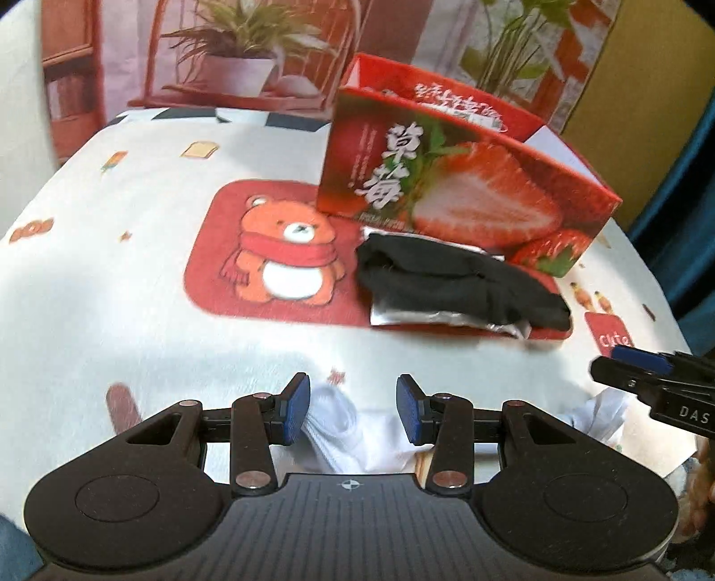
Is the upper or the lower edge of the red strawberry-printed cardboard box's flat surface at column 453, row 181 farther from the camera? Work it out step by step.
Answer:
Normal (right, down, forward): (-0.07, 0.74, -0.67)
Result: lower
